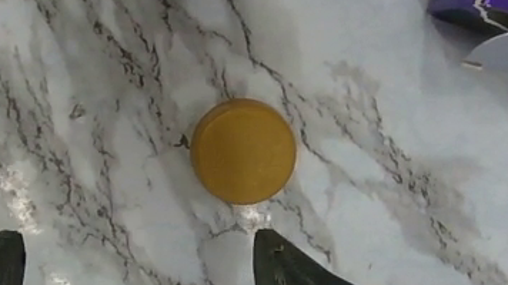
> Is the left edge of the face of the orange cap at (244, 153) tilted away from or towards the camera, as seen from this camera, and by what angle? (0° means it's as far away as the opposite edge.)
Towards by 7 degrees.
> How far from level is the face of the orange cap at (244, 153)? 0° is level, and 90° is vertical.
2 degrees.
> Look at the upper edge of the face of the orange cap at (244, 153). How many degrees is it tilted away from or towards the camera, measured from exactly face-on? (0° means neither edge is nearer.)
Towards by 10 degrees.
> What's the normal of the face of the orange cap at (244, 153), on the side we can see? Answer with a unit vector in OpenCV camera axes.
(0.14, 0.16, -0.98)
